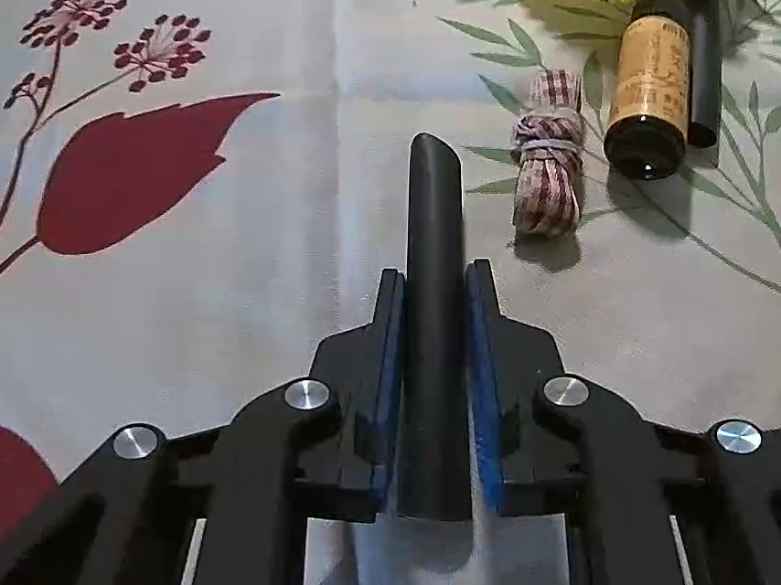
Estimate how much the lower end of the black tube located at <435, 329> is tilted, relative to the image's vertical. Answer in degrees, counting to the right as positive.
0
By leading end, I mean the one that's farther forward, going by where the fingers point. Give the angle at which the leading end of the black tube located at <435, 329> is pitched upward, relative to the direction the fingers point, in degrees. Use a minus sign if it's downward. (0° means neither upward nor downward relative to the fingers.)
29
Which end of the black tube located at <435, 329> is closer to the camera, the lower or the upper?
Lower.
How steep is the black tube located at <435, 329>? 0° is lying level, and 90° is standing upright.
5°.
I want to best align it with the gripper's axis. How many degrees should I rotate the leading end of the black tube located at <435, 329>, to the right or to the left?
Turn it 1° left.
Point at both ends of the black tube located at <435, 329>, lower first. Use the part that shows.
<435, 521> and <435, 133>
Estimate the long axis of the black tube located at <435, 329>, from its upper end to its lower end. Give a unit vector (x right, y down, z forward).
[-0.05, 0.86, -0.51]
